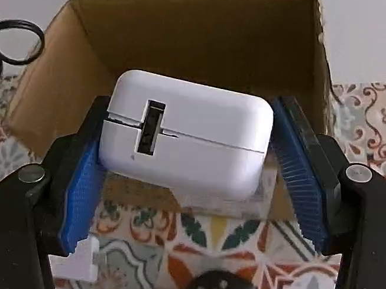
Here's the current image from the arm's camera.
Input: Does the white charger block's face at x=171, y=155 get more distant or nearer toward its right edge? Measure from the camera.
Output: Nearer
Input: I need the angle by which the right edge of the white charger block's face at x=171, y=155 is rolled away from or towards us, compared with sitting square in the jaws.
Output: Towards by 8°
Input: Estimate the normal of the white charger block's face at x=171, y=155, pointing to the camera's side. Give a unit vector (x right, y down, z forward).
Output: [-0.14, -0.01, -0.99]
